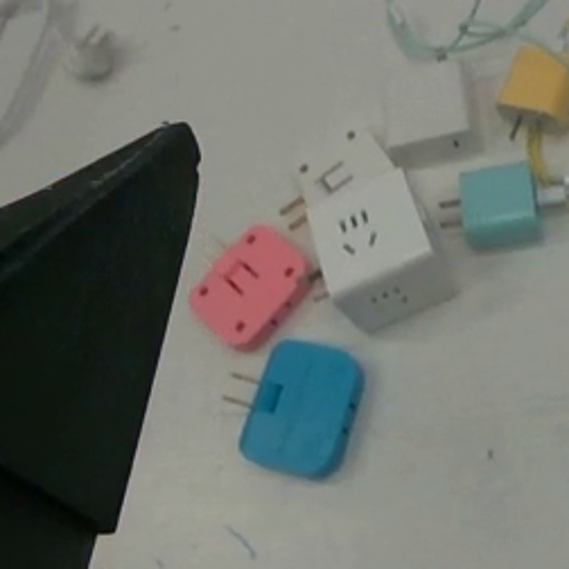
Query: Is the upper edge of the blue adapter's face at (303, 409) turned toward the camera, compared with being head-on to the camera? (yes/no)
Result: no
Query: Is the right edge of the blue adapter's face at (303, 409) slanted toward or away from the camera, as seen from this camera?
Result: toward the camera
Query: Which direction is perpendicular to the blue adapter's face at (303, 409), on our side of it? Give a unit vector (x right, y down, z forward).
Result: (-0.41, -0.37, -0.84)
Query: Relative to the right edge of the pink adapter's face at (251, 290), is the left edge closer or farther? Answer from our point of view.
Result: farther
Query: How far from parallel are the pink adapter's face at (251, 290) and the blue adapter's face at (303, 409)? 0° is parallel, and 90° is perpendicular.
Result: 1 deg
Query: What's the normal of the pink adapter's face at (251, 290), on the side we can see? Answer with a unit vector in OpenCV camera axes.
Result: (-0.40, -0.36, -0.84)
